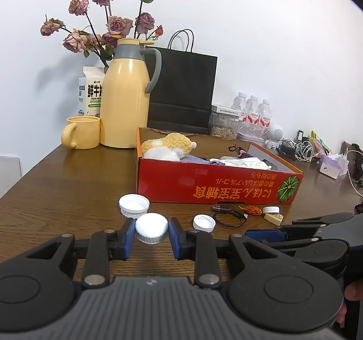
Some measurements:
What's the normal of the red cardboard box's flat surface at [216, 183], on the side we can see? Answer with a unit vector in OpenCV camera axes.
(0.21, 0.45, -0.87)

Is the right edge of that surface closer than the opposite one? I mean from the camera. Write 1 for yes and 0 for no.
0

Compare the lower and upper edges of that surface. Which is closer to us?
the upper edge

